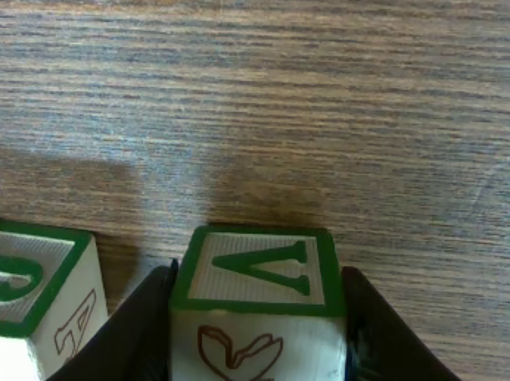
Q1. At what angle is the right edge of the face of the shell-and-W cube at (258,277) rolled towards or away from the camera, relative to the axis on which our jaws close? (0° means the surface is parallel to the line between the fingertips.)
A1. 0 deg

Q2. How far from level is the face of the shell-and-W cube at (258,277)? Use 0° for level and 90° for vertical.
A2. 80 deg

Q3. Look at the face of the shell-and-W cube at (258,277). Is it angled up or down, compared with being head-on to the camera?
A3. up

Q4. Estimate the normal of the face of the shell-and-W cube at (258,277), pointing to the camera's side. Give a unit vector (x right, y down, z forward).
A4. [0.01, -0.90, -0.43]

